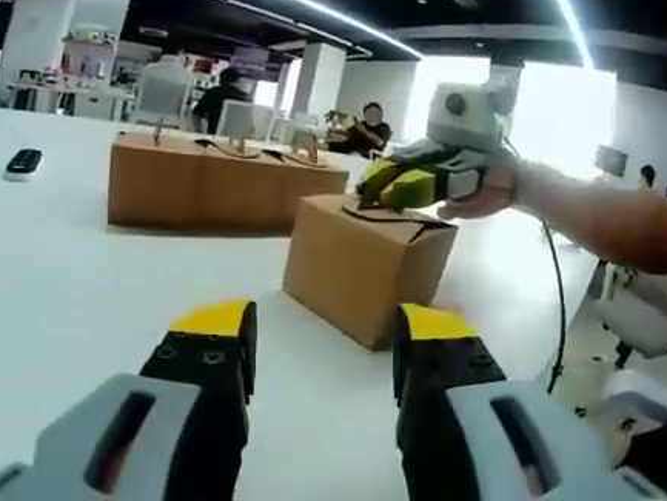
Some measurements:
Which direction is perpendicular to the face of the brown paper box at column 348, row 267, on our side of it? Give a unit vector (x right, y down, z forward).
x=-0.63, y=0.18, z=-0.76

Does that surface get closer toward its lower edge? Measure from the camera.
no

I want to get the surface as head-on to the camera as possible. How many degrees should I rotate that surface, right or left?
turn it right by 37°

